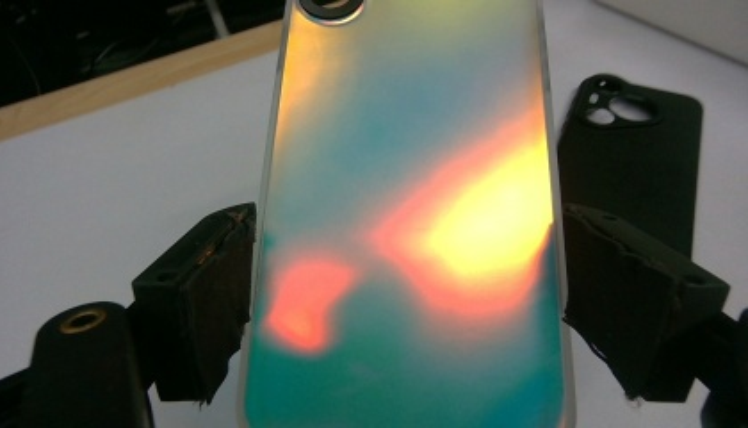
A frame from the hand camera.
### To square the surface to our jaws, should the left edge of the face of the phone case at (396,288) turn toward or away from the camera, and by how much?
Turn it away from the camera by 3°.

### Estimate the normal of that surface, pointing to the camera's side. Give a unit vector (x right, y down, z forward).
(0.05, -0.08, -0.99)

